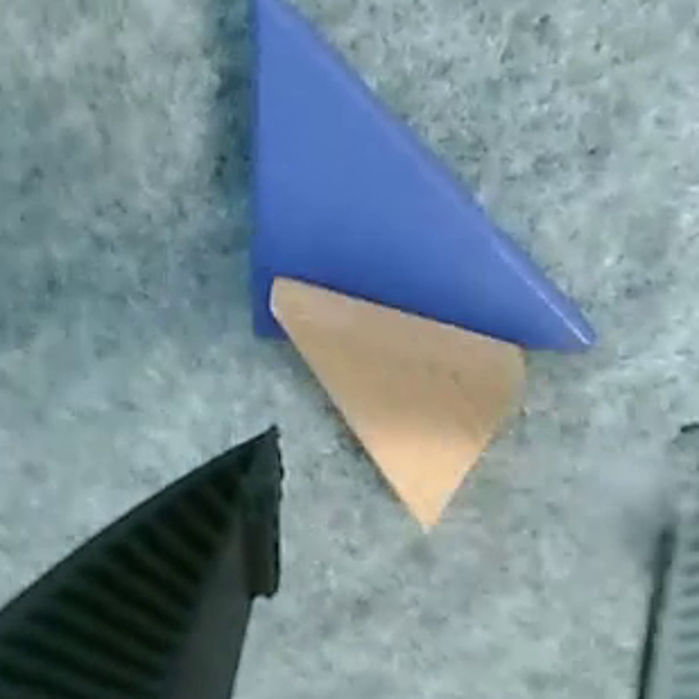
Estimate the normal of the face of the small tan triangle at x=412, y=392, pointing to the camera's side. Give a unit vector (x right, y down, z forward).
(-0.04, 0.38, -0.93)
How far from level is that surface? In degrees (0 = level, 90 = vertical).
0°
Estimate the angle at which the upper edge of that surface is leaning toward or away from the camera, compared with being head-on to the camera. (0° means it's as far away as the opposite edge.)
25° toward the camera
